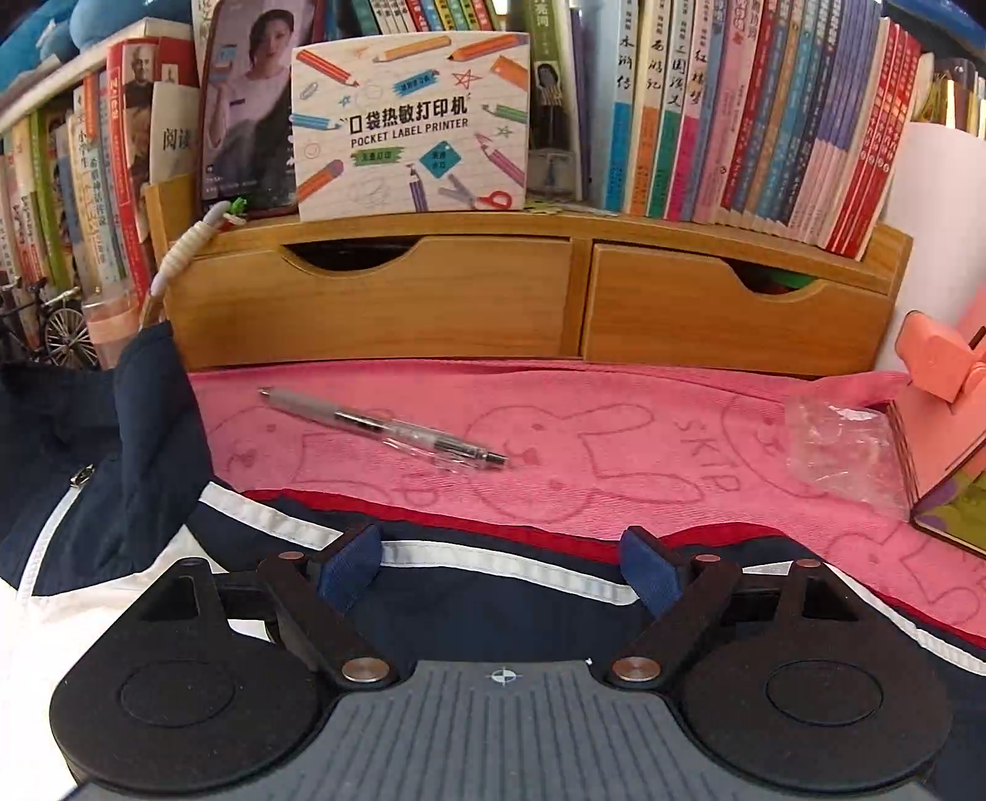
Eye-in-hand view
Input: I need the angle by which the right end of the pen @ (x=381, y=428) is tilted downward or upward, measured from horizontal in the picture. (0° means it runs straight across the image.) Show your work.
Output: Ends: right (x=506, y=462); left (x=258, y=393)
Result: downward by 16 deg
